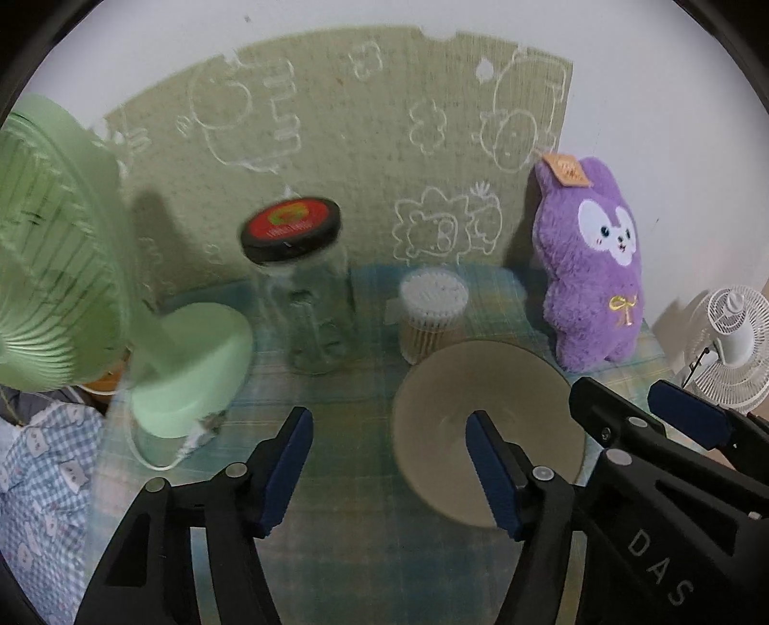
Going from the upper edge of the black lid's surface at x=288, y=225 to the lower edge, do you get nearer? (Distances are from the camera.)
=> yes
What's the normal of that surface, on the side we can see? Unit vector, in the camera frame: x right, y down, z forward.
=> x=-0.02, y=-0.67, z=-0.74
